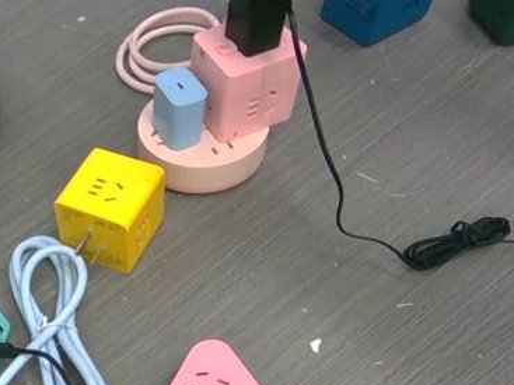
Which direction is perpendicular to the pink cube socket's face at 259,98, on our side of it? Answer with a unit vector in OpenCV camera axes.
(0.51, 0.67, -0.55)

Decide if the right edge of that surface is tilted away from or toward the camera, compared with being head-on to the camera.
away

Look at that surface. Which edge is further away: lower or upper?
lower

